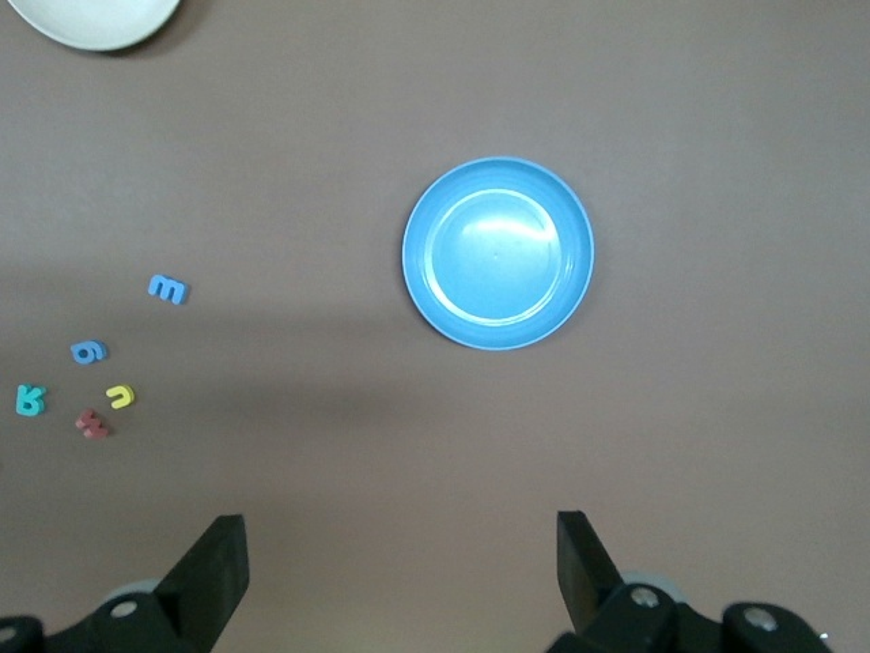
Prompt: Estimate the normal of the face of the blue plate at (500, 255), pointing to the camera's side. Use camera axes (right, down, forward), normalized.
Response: [-0.02, 0.15, -0.99]

